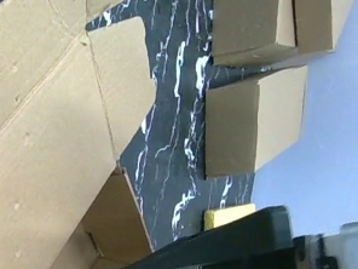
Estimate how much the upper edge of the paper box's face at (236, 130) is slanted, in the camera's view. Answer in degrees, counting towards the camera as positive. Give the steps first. Normal (right, down, forward): [-0.38, 0.14, -0.91]
Result: 8
